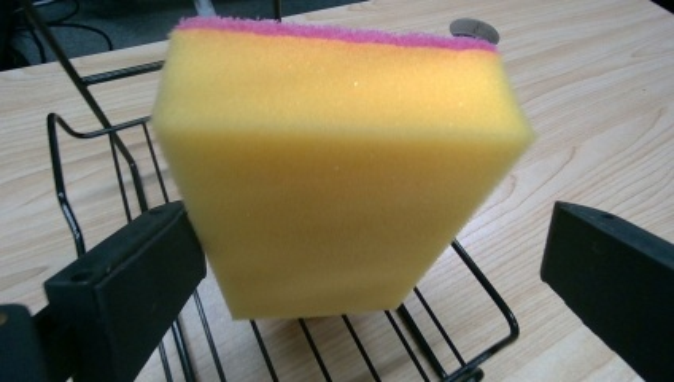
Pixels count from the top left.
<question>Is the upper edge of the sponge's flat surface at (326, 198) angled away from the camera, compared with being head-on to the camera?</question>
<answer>No</answer>
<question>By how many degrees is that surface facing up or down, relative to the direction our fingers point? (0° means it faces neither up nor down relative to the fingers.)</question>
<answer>Down by 36 degrees</answer>
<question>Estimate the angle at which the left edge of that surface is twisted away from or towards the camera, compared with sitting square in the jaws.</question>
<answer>Towards by 2 degrees</answer>
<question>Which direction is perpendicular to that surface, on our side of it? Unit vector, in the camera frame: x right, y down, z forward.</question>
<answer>(0.04, 0.81, -0.59)</answer>
